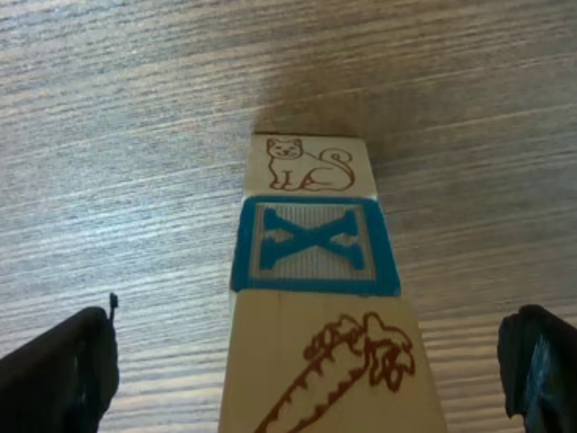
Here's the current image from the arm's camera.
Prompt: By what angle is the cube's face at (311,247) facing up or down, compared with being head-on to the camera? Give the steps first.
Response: Normal (right, down, forward): [0.02, -0.77, -0.64]
Result: 47° up.

